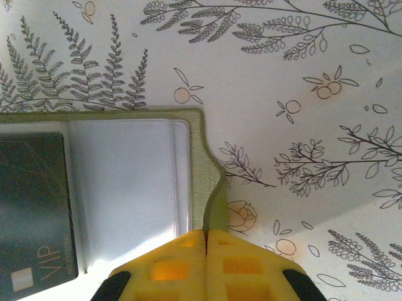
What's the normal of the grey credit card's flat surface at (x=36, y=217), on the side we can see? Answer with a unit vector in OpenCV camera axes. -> [0.61, 0.03, -0.79]
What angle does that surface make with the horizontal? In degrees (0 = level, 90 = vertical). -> 61°.
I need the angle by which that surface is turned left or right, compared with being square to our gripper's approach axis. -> 40° right.
